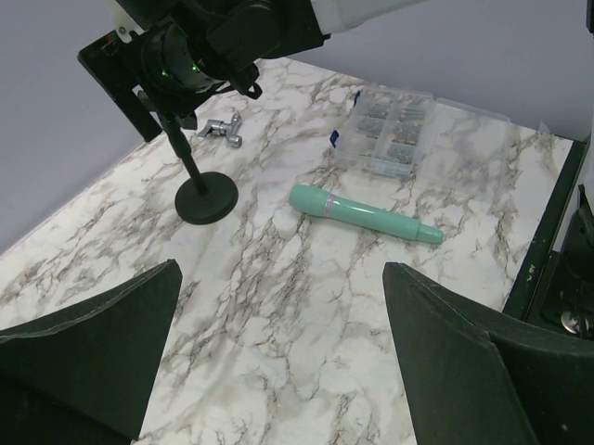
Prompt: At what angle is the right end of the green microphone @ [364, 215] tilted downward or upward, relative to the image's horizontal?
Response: Down by 17°

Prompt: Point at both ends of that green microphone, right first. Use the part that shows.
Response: [443, 239] and [290, 193]

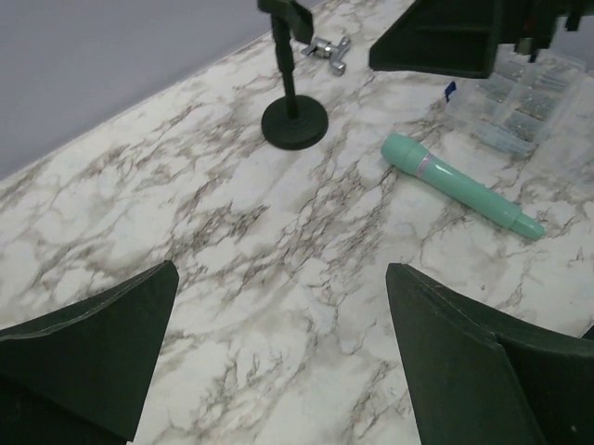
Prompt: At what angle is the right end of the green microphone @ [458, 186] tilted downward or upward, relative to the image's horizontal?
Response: Down by 30°

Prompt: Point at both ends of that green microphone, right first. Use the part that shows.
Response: [542, 235] and [384, 143]

